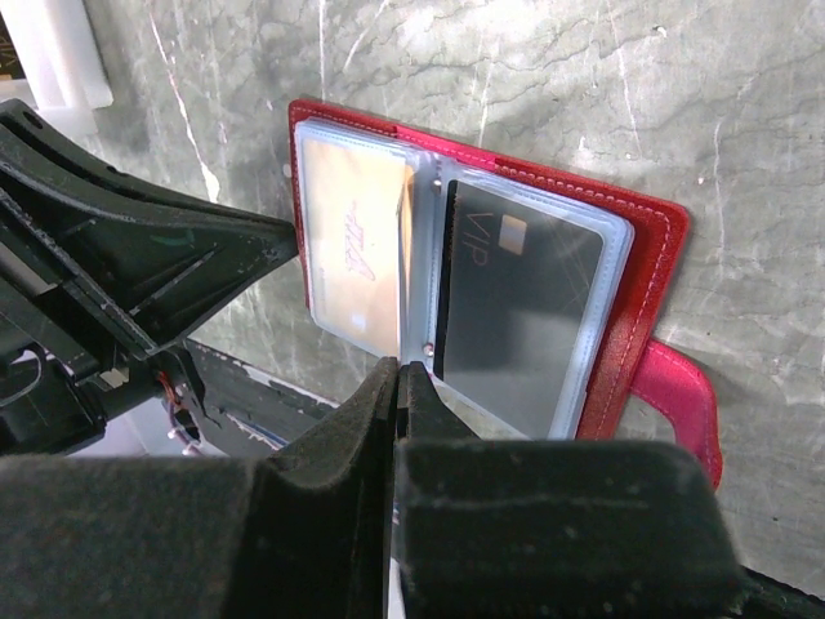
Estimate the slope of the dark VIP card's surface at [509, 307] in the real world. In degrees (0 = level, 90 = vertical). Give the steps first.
Normal (right, down, forward): (-0.67, 0.40, -0.62)
Up: (-0.66, 0.41, -0.63)
Result: 1 degree
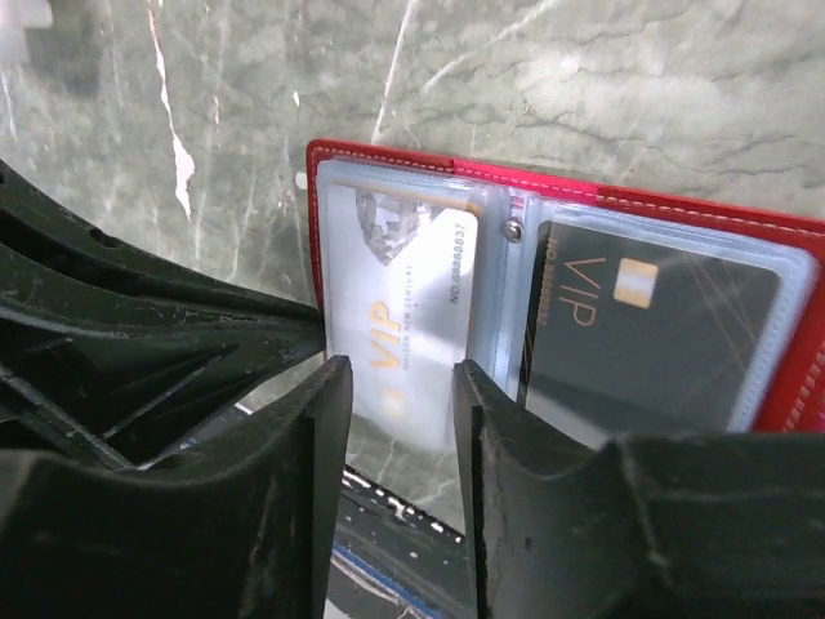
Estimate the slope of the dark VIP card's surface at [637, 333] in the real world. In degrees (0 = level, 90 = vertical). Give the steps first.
Normal (right, down, forward): (-0.61, 0.34, -0.72)
Up: (-0.59, 0.36, -0.72)
Result: 1 degree
